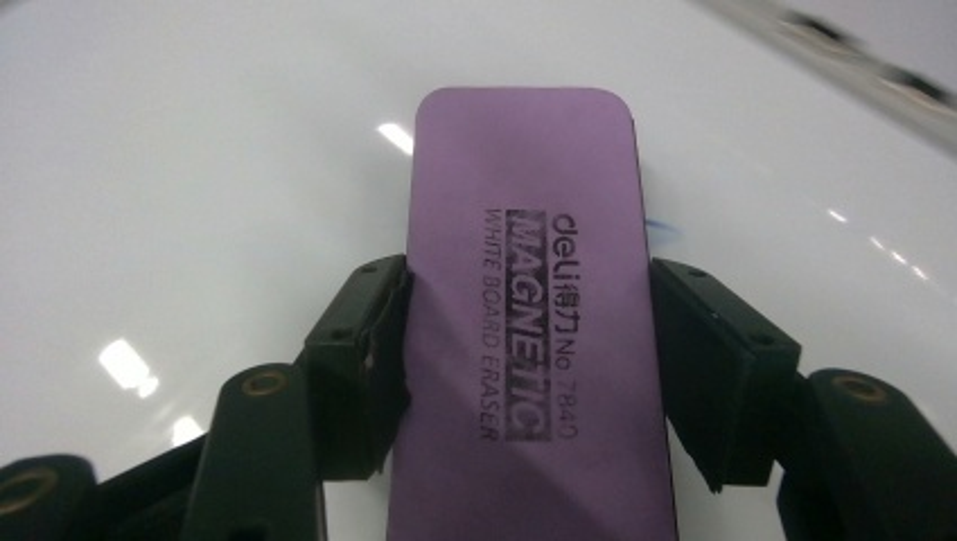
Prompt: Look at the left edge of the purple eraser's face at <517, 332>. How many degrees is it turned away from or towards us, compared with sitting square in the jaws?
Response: away from us by 2°

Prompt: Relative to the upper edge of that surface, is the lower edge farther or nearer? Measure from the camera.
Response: nearer

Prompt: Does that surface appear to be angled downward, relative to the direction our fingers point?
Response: no

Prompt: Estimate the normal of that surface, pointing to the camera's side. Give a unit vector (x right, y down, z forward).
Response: x=-0.03, y=-0.29, z=-0.96

